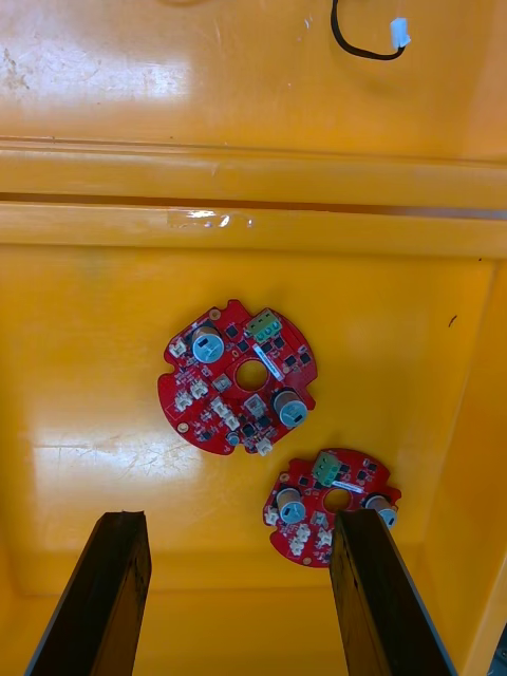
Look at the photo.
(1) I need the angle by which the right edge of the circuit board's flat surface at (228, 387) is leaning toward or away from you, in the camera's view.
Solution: 10 degrees away
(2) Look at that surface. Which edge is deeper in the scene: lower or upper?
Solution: lower
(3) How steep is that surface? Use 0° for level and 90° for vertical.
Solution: 10 degrees
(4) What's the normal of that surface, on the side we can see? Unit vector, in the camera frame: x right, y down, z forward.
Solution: [0.21, 0.25, -0.94]
